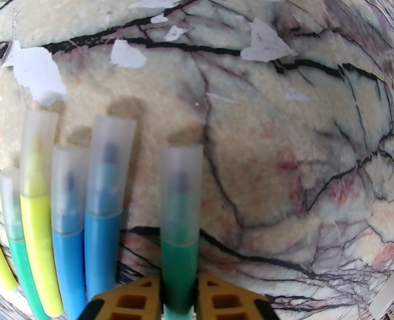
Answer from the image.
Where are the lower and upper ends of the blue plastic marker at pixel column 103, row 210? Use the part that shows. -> column 100, row 301 and column 118, row 117
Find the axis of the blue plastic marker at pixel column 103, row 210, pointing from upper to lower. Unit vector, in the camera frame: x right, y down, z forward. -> [-0.22, 0.97, 0.09]
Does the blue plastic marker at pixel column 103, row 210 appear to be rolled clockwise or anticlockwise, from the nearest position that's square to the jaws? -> clockwise
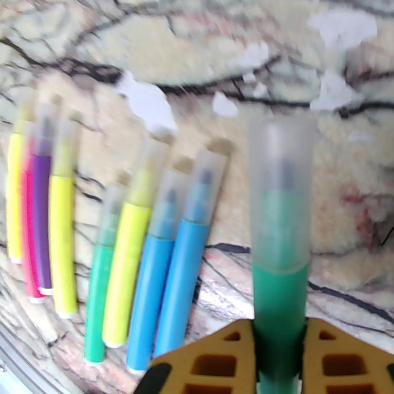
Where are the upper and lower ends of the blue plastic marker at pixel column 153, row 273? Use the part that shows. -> column 177, row 169 and column 137, row 373
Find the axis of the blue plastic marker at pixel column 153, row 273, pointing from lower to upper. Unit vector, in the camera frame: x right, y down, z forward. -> [0.27, -0.95, -0.14]
